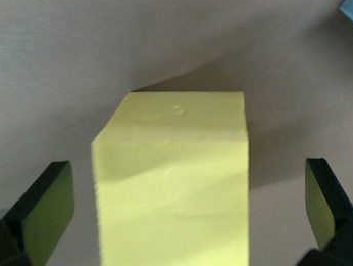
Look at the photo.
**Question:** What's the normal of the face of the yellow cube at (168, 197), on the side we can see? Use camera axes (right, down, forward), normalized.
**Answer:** [-0.12, 0.42, -0.90]

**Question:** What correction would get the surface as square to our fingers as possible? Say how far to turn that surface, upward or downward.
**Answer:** turn it 3° upward

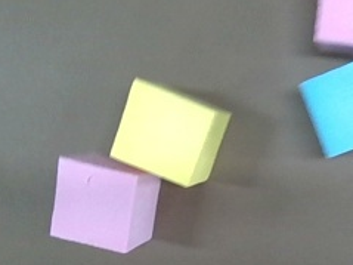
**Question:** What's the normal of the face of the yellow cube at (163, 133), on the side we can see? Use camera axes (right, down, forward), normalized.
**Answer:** [-0.30, 0.05, -0.95]

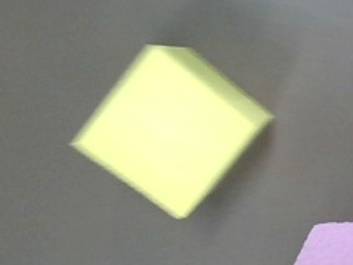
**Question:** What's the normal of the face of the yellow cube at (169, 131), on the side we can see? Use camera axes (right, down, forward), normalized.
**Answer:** [-0.28, 0.14, -0.95]

